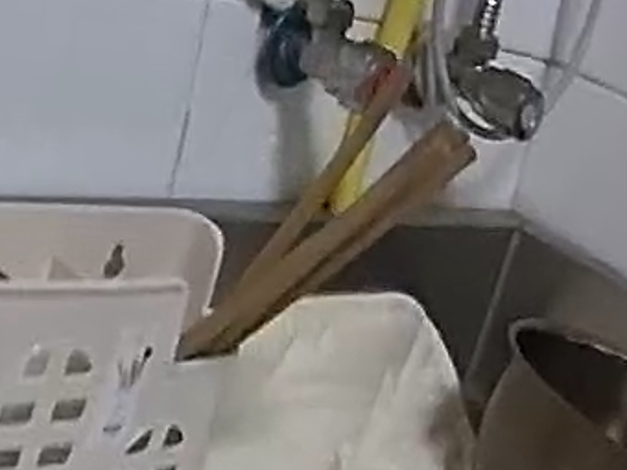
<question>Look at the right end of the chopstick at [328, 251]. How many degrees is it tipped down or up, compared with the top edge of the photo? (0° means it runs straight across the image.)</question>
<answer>39 degrees up</answer>
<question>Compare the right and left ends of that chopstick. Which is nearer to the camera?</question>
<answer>The right end</answer>
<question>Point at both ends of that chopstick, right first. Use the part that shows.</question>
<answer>[465, 135] and [184, 362]</answer>
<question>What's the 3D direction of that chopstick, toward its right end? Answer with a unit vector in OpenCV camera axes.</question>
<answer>(0.78, -0.60, -0.18)</answer>
